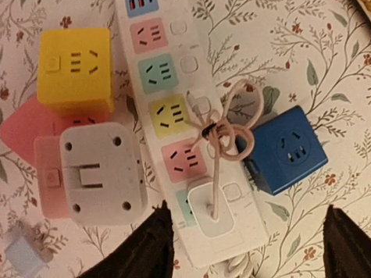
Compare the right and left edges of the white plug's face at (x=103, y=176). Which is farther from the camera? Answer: The left edge
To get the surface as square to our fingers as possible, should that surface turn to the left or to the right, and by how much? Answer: Turn it 9 degrees to the left
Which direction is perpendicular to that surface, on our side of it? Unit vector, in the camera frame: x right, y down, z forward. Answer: x=-0.12, y=-0.06, z=-0.99
